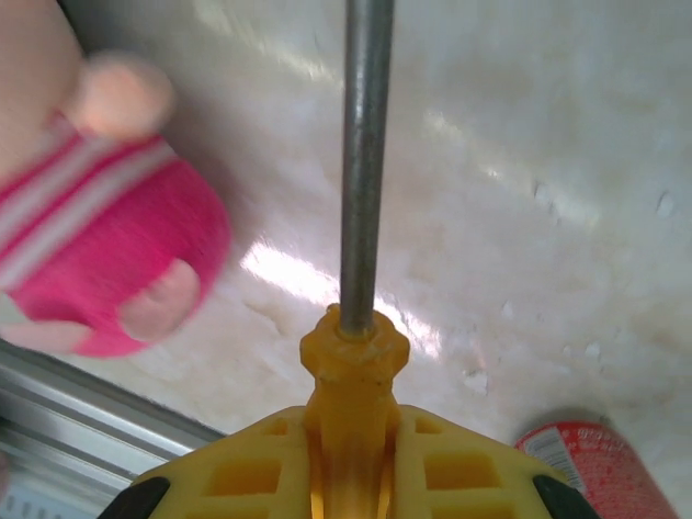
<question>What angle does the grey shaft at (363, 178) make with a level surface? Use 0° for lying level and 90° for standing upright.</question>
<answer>11°</answer>
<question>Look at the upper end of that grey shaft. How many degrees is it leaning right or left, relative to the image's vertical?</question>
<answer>4° right</answer>
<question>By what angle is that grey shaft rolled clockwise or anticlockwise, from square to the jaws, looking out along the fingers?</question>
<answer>2° clockwise</answer>
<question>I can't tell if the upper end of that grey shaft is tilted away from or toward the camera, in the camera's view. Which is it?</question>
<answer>toward</answer>
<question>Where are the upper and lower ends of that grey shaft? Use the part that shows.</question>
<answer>(374, 0) and (353, 333)</answer>
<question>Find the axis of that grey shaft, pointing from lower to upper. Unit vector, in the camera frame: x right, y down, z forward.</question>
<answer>x=0.04, y=-0.85, z=-0.52</answer>
